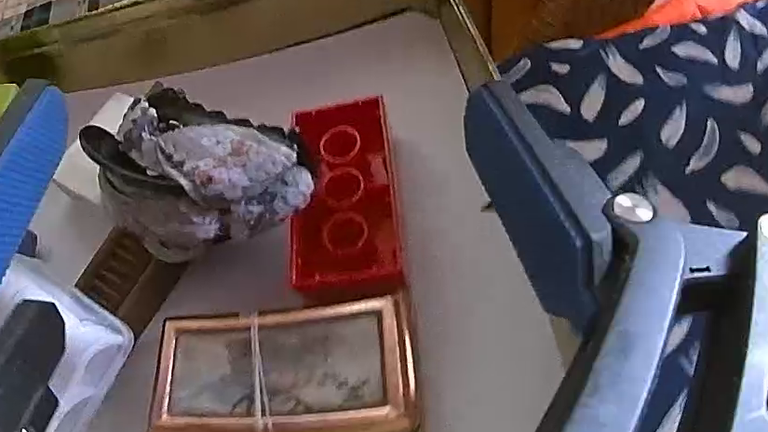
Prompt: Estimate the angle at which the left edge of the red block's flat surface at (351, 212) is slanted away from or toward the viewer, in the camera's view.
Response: Away by 13°

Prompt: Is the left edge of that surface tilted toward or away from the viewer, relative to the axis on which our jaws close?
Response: Away

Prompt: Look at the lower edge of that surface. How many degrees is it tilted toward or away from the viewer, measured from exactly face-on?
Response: Toward by 25°

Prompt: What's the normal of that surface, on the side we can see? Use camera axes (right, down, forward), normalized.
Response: (-0.16, -0.41, -0.90)

